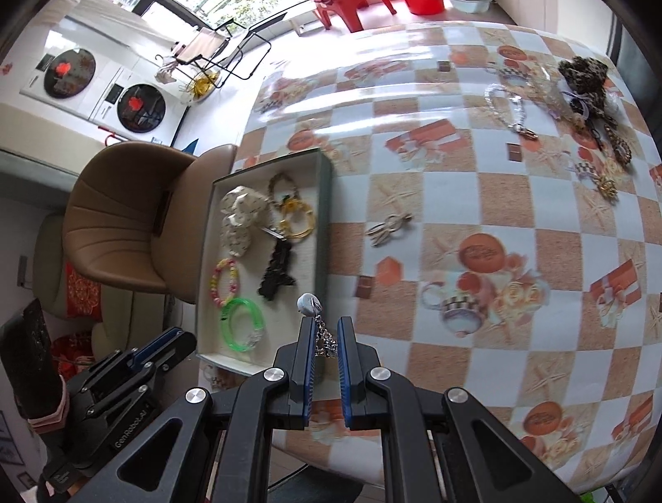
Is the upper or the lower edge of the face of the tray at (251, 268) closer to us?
lower
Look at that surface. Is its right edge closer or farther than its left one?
closer
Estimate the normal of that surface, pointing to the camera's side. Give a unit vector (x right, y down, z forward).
[-0.40, -0.18, -0.90]
